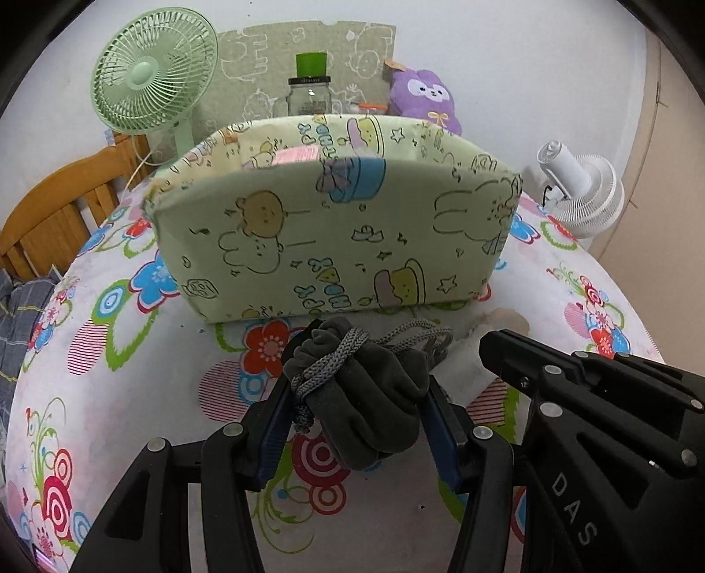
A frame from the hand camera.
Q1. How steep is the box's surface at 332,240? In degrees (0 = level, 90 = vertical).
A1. 90 degrees

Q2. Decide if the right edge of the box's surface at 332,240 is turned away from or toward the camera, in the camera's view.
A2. away

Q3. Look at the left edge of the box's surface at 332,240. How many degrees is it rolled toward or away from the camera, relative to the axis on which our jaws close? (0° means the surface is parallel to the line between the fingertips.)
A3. toward by 10 degrees

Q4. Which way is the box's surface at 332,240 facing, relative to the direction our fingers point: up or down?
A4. down

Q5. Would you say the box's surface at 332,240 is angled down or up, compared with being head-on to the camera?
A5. down

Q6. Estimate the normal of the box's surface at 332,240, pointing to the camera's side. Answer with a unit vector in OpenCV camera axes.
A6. [0.17, 0.70, -0.69]

